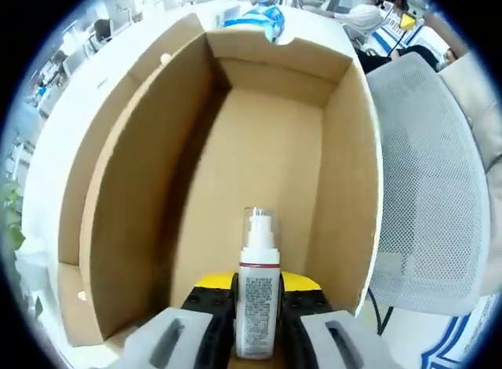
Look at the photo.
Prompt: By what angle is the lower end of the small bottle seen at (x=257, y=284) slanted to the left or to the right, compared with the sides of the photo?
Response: 2° left

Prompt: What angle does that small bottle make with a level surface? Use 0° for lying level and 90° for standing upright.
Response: 13°

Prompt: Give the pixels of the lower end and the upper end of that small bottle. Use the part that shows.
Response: (x=255, y=359) and (x=260, y=207)

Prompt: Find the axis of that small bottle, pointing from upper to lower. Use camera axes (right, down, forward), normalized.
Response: x=-0.05, y=0.89, z=-0.46

